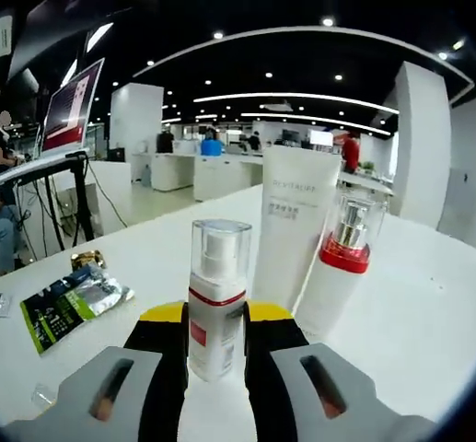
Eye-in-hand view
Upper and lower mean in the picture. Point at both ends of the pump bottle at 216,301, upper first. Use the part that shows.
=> 224,219 and 207,382
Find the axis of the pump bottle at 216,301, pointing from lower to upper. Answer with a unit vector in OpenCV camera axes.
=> [0.10, -0.98, -0.14]
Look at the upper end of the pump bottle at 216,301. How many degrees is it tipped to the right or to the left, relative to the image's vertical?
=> 6 degrees to the right
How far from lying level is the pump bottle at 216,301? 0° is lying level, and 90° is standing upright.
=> 76 degrees
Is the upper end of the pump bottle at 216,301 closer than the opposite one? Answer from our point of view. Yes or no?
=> yes
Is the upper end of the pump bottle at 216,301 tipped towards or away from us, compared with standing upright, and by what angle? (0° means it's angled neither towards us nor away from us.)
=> 14 degrees away from us
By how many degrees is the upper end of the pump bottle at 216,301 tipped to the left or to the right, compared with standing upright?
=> 1 degree to the right
